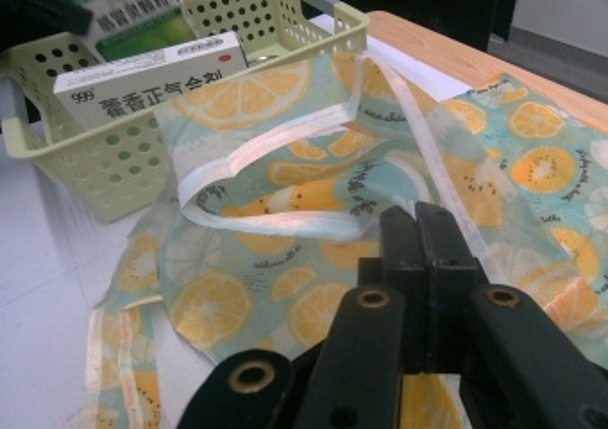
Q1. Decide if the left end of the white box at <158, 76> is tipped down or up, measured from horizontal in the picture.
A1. down

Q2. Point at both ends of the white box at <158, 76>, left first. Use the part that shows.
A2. <64, 106> and <240, 50>

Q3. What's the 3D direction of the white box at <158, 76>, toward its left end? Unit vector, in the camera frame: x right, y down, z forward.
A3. (-0.93, 0.38, 0.01)

